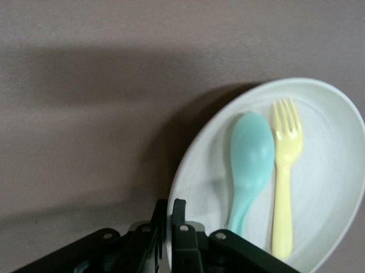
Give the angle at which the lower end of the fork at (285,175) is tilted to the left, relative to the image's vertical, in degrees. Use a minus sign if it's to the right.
4
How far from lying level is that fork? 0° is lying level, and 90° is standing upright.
1°.
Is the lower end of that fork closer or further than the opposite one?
Further.
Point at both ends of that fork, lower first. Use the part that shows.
(278,258) and (290,98)
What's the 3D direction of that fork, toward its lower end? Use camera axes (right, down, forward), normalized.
(0.06, 0.96, 0.27)
